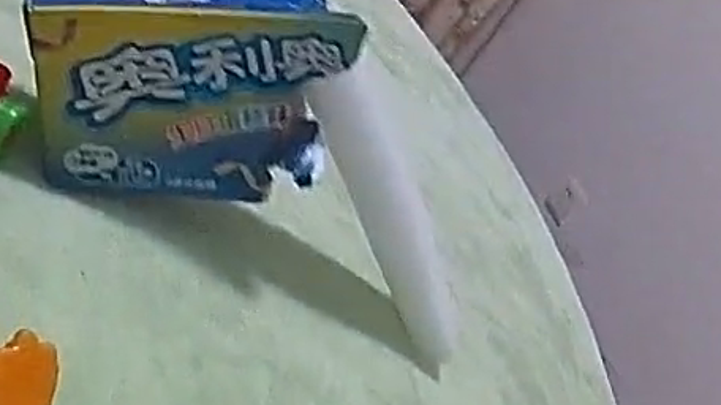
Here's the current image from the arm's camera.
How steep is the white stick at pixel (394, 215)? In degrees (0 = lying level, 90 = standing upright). 31°
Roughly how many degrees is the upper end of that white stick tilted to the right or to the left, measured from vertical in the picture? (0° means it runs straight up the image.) Left by 21°
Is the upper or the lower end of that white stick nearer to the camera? Upper
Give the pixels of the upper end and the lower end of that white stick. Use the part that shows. (331, 65) and (446, 370)
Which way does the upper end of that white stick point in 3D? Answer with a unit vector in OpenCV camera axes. [-0.31, -0.76, -0.57]
